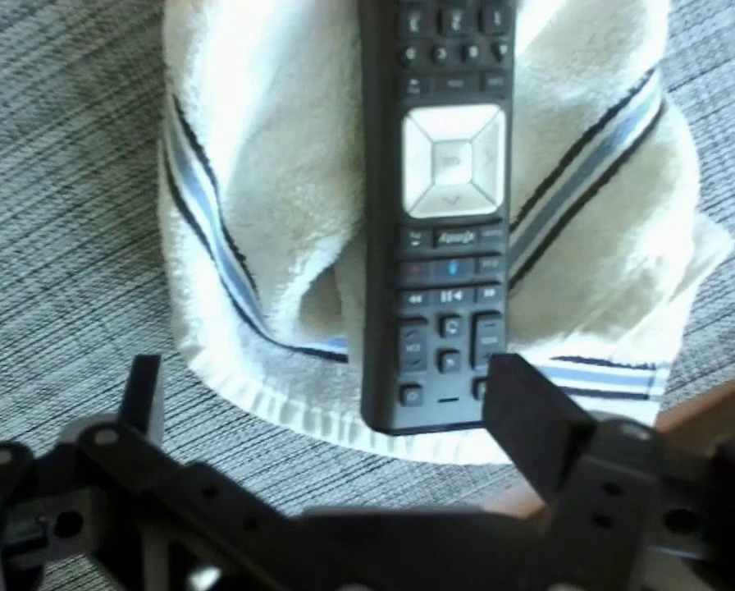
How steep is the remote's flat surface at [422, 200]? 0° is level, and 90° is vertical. 3°
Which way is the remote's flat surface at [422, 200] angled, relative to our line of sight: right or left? Right
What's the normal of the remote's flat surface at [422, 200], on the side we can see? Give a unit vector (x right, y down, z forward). (0.26, 0.20, -0.95)
